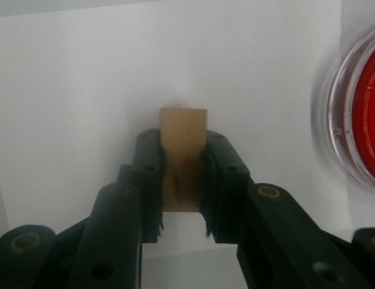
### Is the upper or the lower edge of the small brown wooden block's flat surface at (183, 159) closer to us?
Upper.

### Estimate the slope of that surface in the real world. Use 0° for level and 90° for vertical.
3 degrees.

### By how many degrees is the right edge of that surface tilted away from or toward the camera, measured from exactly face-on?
7 degrees away.

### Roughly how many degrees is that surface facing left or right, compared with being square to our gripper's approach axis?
1 degree right.

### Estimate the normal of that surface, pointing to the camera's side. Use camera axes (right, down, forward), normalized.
(0.13, 0.16, -0.98)

